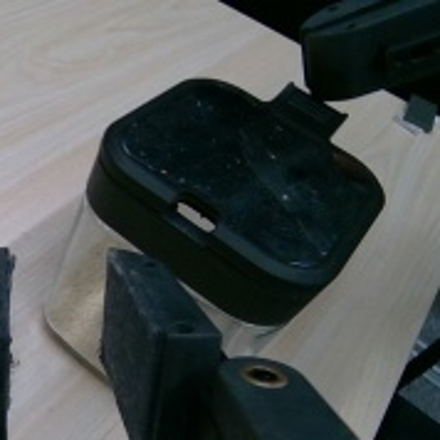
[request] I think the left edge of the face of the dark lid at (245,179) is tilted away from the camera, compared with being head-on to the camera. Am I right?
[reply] no
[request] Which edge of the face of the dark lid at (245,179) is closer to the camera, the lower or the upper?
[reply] lower
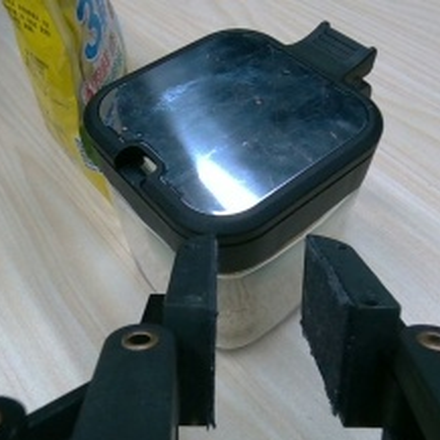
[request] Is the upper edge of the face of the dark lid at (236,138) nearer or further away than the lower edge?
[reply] further away
